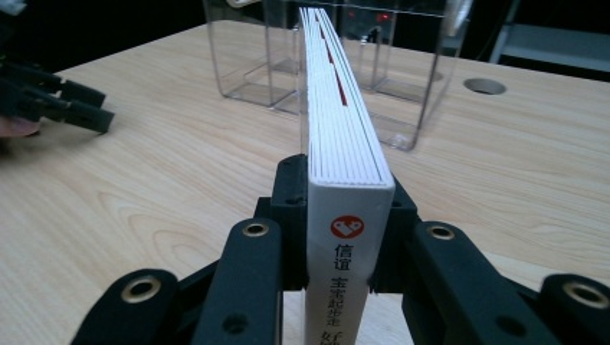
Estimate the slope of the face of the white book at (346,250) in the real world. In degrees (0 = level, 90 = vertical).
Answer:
82 deg.
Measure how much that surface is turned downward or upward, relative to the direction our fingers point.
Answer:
14 deg down.
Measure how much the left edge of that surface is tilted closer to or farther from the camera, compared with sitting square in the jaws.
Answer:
1 deg farther.
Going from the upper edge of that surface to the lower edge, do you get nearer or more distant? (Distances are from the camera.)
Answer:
More distant.
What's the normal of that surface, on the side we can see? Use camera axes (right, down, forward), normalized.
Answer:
(-0.01, 0.53, -0.85)
